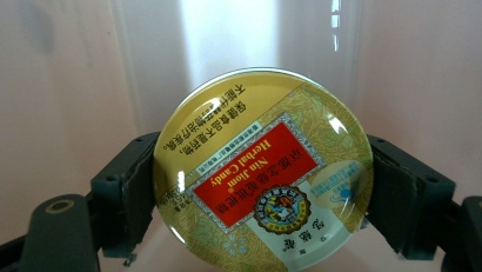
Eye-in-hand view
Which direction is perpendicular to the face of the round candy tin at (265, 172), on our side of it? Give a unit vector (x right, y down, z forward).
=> [0.00, 0.22, -0.97]
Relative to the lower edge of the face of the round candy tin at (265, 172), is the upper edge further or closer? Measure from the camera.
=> closer
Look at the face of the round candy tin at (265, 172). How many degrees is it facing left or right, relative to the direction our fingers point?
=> left by 2°
